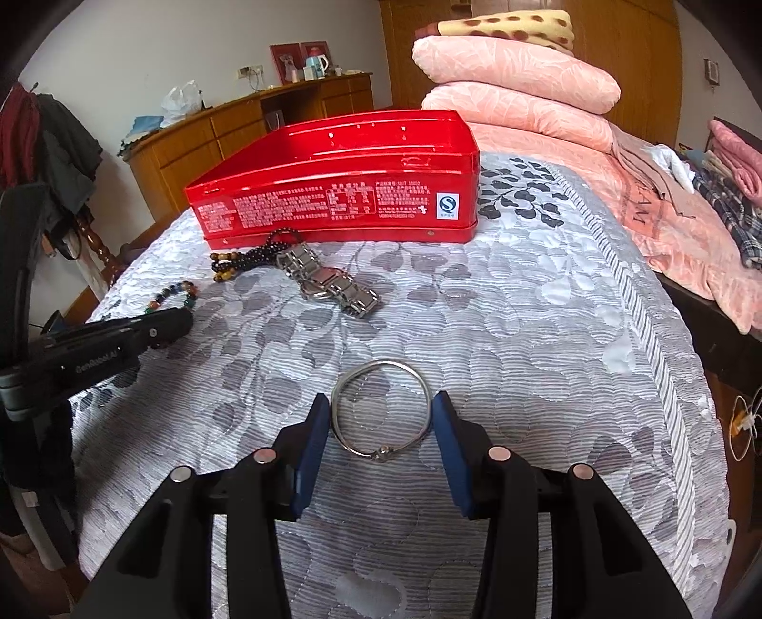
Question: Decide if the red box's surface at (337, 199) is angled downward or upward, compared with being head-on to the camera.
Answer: down

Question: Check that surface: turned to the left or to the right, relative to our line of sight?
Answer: left

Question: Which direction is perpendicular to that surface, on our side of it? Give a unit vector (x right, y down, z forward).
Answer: x=-0.16, y=0.72, z=-0.68

